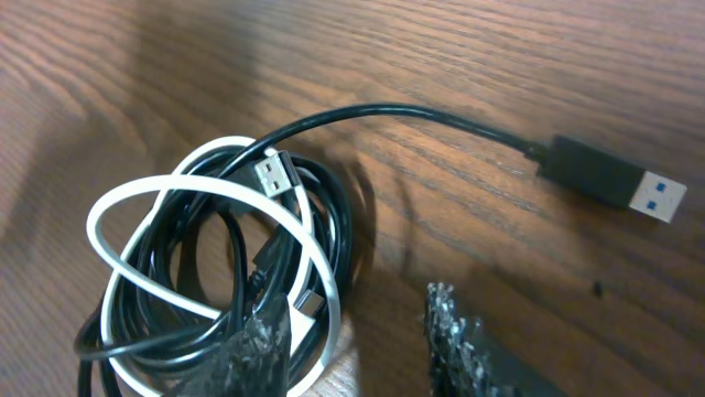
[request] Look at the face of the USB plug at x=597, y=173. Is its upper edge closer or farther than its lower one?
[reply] farther
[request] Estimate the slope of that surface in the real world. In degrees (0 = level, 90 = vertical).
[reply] 6°
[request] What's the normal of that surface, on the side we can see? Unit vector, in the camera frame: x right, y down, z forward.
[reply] (-0.33, -0.31, -0.89)
